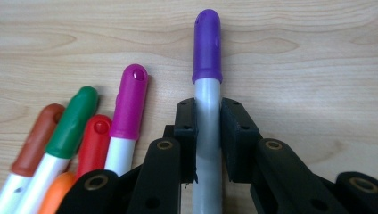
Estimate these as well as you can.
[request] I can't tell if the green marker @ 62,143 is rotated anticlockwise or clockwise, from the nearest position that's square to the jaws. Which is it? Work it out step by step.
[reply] Ends: upper 91,87; lower 25,213
Axis, lower to upper (right, down, forward): x=0.38, y=-0.91, z=0.17
Fingers: x=-0.01, y=-0.31, z=0.95
Result: Clockwise
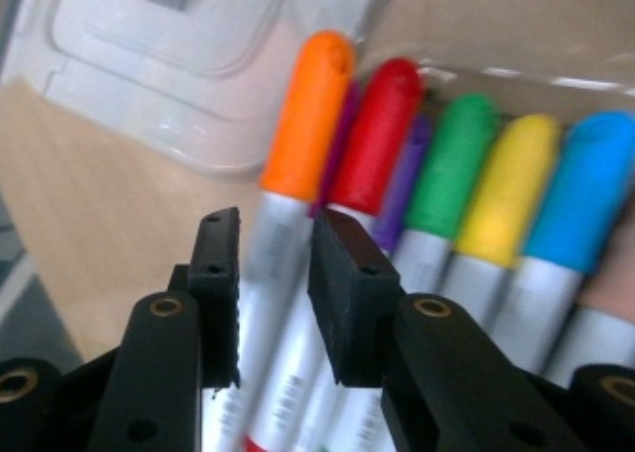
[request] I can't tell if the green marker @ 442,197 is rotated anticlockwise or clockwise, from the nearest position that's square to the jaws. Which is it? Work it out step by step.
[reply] Ends: upper 481,94; lower 407,290
Axis, lower to upper (right, down, forward): x=0.34, y=-0.94, z=0.03
Fingers: x=-0.19, y=-0.31, z=0.93
Result: Clockwise
